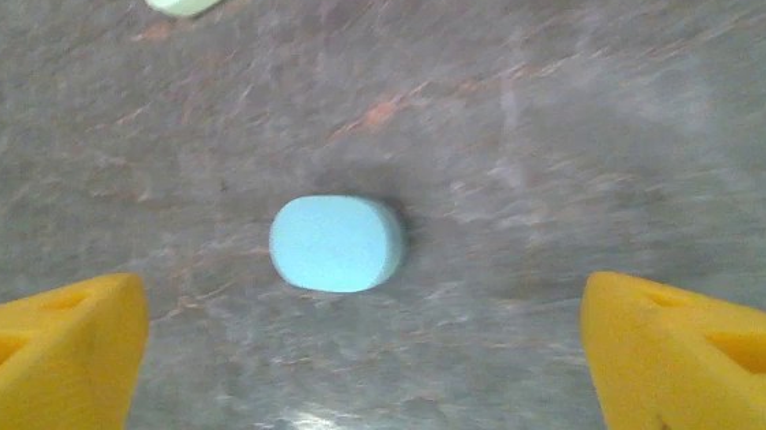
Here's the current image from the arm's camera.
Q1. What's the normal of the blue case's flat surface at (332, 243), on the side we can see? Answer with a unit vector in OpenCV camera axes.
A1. x=-0.39, y=0.03, z=-0.92

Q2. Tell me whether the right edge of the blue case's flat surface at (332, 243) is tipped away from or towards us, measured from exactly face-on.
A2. Towards us

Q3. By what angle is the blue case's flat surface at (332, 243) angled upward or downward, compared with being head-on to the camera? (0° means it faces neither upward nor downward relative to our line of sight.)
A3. Downward by 4°

